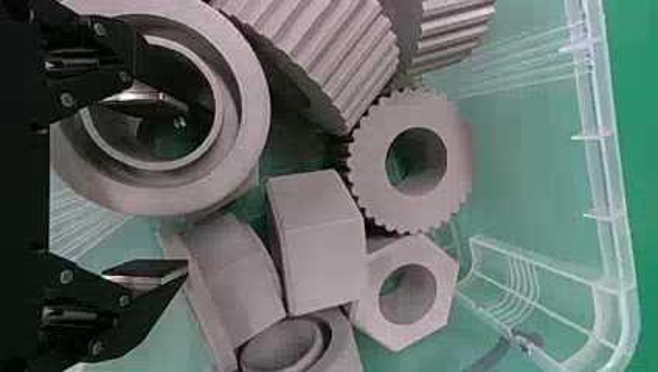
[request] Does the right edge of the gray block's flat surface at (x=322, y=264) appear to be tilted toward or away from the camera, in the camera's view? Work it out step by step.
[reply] Normal (right, down, forward): (0.23, 0.11, -0.97)
Result: Away from the camera.
